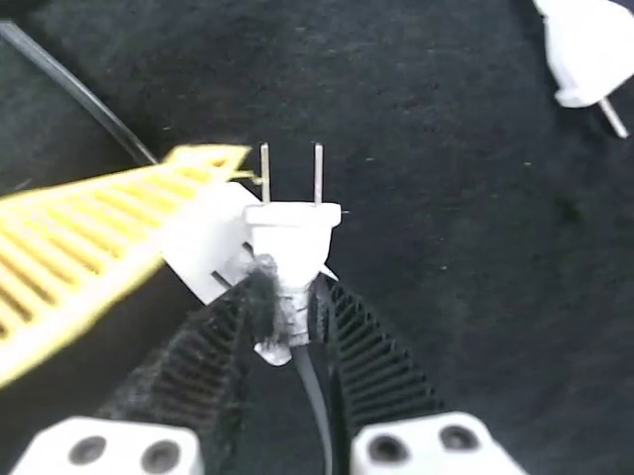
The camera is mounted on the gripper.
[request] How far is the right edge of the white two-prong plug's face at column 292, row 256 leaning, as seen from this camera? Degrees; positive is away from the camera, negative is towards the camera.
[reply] -4
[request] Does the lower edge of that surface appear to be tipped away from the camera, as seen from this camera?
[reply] Yes
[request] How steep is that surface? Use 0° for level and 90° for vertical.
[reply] 3 degrees
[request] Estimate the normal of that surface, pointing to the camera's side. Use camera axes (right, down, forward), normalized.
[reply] (-0.02, 0.34, -0.94)
